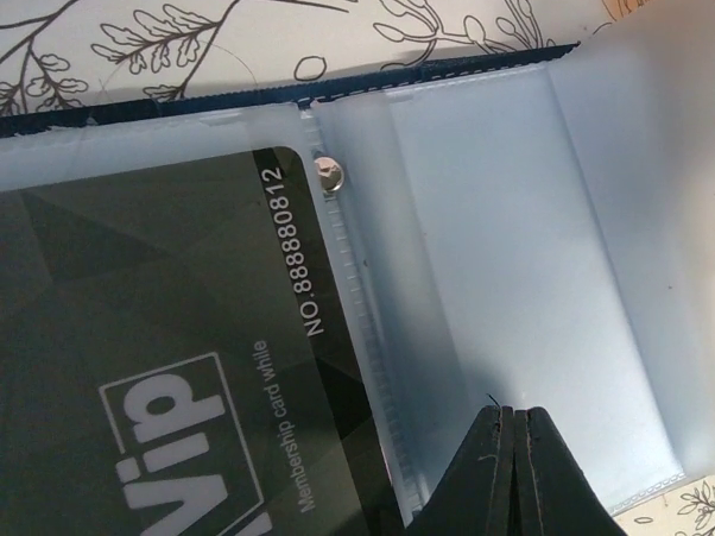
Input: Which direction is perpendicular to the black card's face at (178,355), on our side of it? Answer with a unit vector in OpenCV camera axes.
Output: [0.17, 0.06, -0.98]
